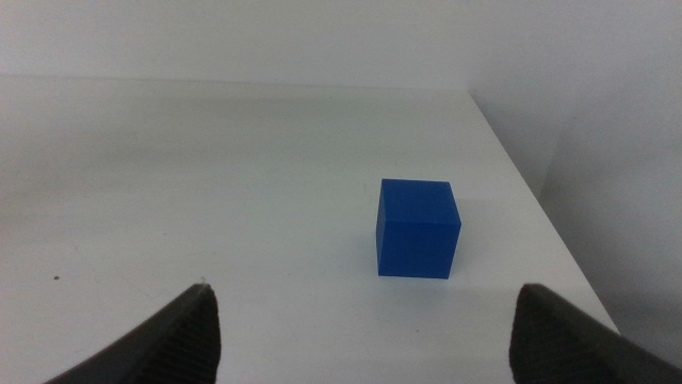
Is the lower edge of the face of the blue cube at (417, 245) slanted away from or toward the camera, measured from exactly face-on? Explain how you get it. Normal (right, down, forward): x=-0.02, y=0.59, z=-0.81
Result: Away from the camera
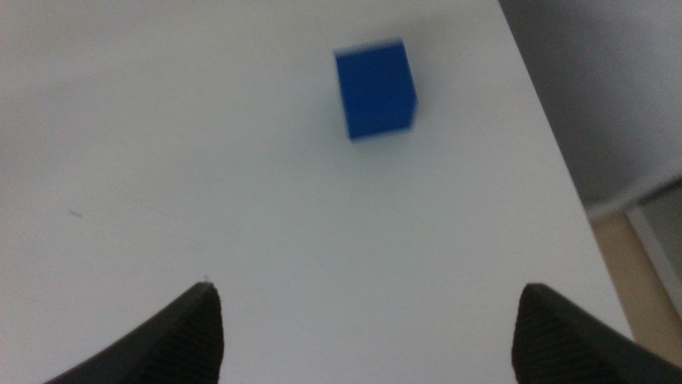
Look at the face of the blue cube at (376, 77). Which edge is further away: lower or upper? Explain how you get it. Normal (right, down, forward): x=-0.07, y=-0.29, z=-0.95
Result: The upper edge
